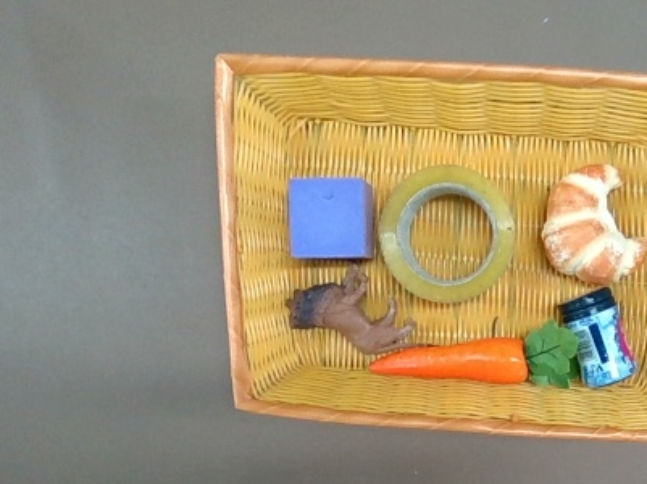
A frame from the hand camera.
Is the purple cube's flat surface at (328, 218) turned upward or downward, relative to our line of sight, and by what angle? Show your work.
Normal (right, down, forward): [-0.19, -0.04, -0.98]
Result: Up by 4°
